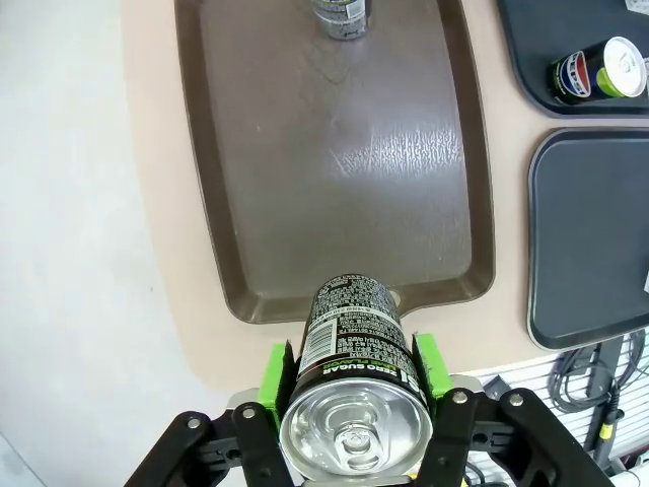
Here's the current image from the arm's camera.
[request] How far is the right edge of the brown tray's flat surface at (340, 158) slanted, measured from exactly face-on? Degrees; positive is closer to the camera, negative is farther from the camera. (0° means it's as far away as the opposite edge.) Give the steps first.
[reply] Normal (right, down, forward): (-0.10, 0.26, -0.96)
Result: 3
